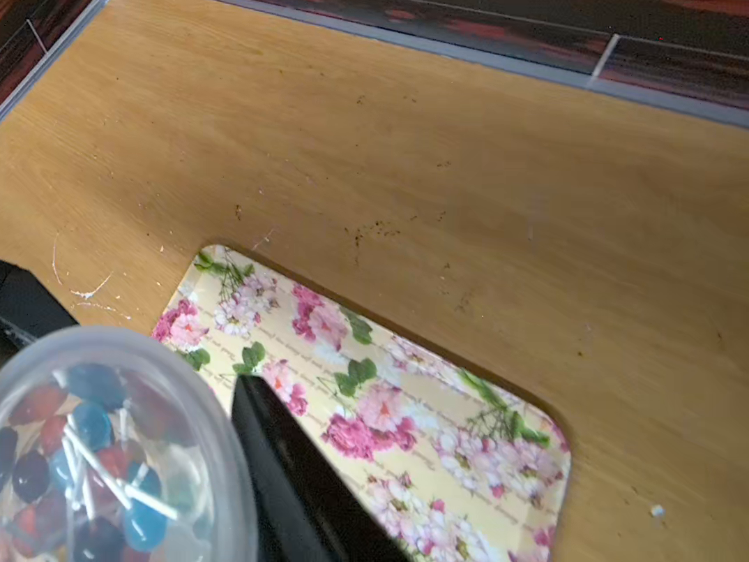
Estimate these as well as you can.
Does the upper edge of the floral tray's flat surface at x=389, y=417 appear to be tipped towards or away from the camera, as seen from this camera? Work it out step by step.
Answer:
Normal (right, down, forward): x=0.08, y=-0.37, z=-0.93
Result: Away
